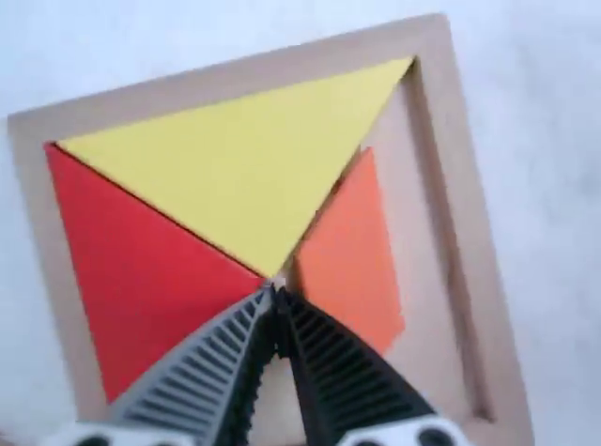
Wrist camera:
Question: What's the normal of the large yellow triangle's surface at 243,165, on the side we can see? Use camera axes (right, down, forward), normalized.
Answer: (-0.03, 0.01, -1.00)

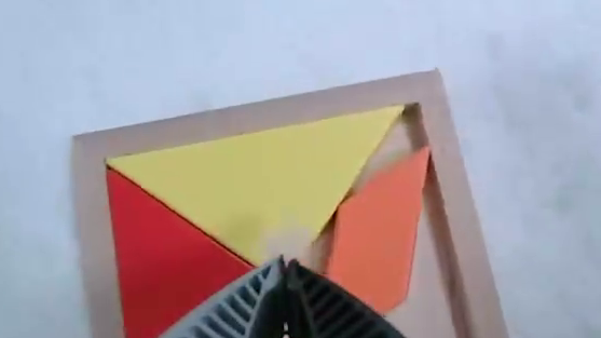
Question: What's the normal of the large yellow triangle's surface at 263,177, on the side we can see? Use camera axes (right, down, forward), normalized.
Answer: (-0.04, -0.27, -0.96)

